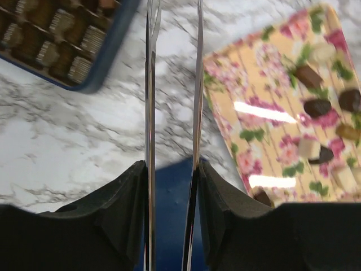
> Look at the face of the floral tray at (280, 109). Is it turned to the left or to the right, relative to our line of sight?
to the right
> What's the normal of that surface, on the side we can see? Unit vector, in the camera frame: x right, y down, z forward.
(0.07, 0.10, -0.99)
